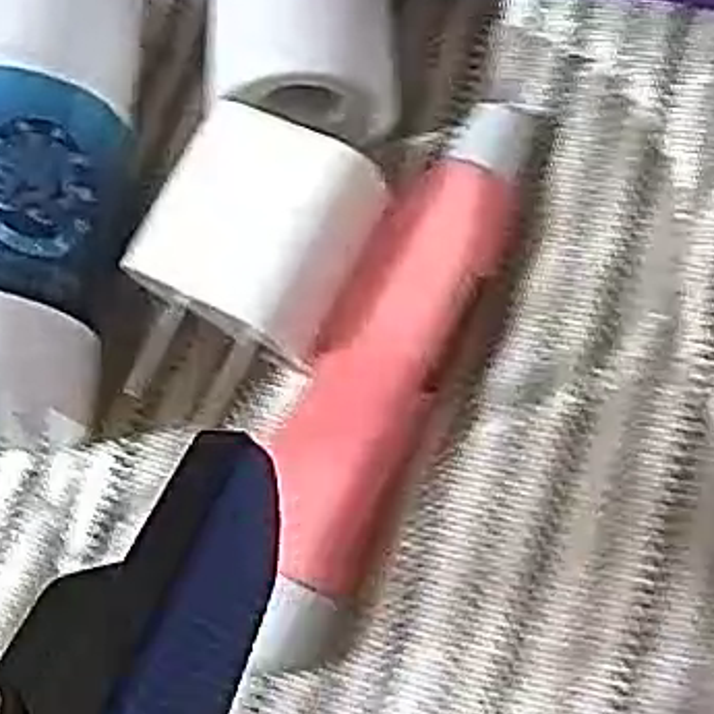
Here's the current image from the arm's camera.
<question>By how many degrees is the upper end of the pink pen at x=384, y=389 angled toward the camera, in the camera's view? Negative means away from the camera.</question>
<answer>-7</answer>
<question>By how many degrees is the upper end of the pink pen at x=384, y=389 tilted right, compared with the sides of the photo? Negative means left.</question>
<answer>22</answer>
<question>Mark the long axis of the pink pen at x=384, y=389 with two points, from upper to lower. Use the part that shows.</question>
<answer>x=501, y=102 and x=271, y=676</answer>
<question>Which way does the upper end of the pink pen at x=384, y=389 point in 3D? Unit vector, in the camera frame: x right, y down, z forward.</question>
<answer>x=0.38, y=-0.92, z=0.12</answer>
